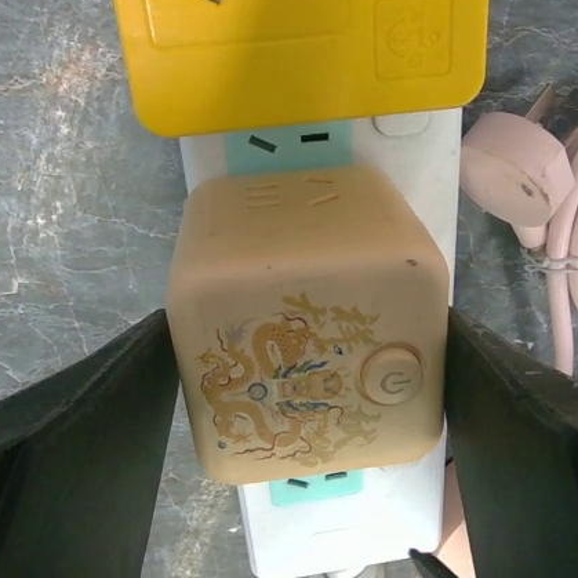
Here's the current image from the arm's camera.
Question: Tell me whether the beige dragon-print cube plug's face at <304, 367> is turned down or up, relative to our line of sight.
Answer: down

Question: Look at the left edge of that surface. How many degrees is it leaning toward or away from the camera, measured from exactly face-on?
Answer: toward the camera by 6°

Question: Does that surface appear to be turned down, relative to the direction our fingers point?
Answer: no

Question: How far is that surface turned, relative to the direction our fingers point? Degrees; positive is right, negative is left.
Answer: 6

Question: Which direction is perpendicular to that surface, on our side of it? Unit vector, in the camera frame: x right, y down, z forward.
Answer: (0.06, 0.48, -0.88)

